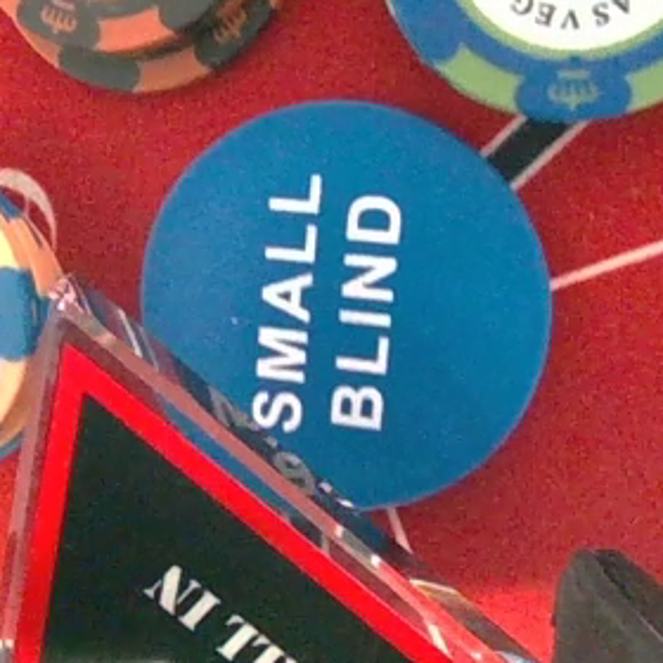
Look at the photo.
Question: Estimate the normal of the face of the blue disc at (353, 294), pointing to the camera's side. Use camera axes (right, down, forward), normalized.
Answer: x=-0.15, y=0.16, z=-0.97

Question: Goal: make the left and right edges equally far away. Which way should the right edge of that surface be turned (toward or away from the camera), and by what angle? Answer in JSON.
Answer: {"turn": "away", "degrees": 7}

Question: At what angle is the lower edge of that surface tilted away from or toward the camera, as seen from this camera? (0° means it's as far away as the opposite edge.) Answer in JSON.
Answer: {"direction": "away", "degrees": 7}

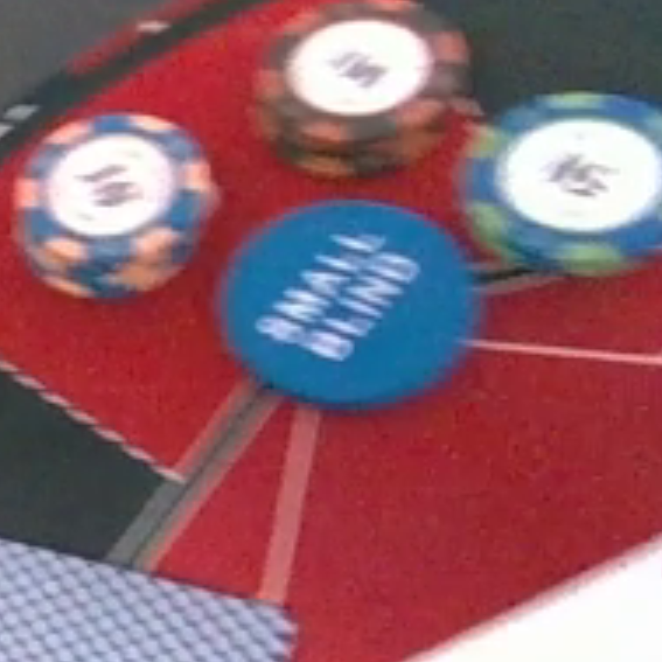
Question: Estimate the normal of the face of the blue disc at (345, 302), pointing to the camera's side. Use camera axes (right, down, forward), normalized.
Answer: x=-0.02, y=-0.47, z=-0.88

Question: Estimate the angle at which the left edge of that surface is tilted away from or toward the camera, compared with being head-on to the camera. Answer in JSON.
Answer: {"direction": "away", "degrees": 1}

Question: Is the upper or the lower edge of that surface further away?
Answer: The upper edge.

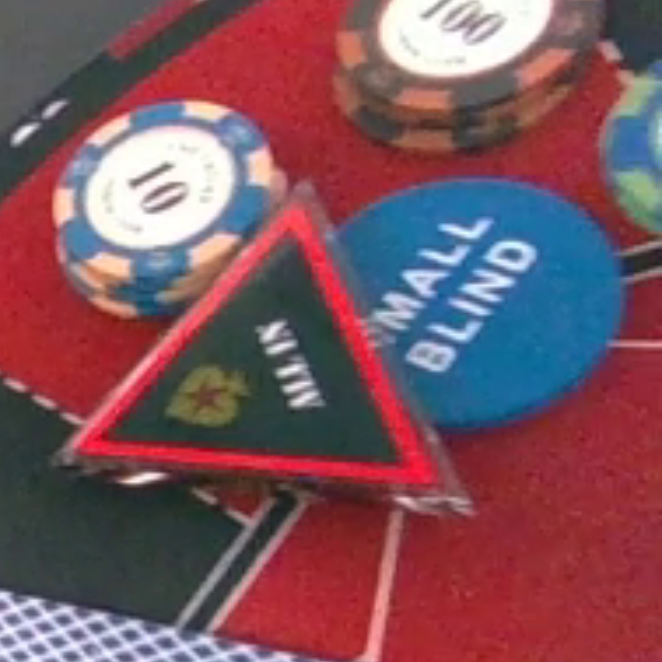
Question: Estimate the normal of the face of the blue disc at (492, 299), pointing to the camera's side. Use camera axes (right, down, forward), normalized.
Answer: x=-0.09, y=-0.45, z=-0.89

